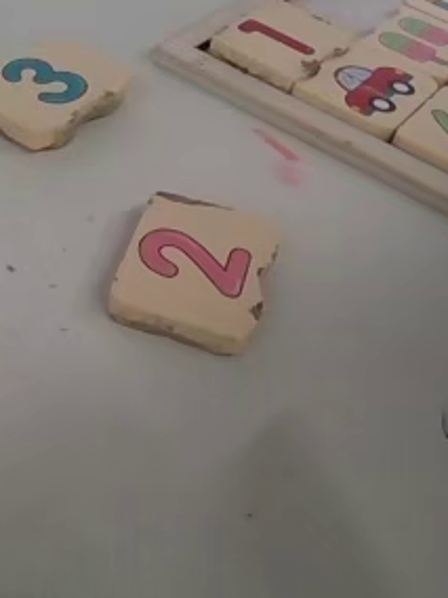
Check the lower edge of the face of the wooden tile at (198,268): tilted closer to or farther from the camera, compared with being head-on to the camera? closer to the camera
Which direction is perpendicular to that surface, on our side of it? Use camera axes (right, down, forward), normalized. [0.25, -0.69, -0.68]
